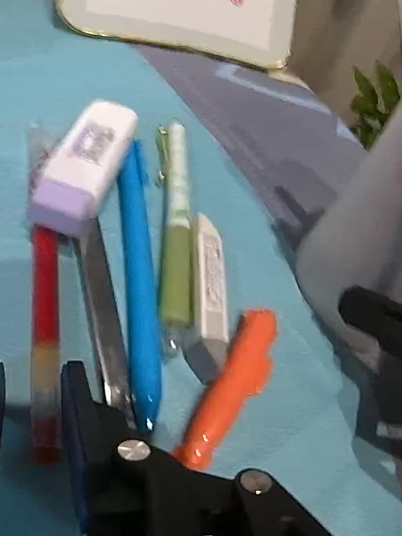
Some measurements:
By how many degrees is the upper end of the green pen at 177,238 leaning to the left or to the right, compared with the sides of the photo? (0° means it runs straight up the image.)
Left by 1°.
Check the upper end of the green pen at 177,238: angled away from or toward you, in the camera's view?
Away.
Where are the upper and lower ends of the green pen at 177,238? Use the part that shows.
171,121 and 174,355
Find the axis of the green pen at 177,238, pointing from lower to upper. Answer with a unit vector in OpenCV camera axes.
(-0.03, -0.82, 0.57)
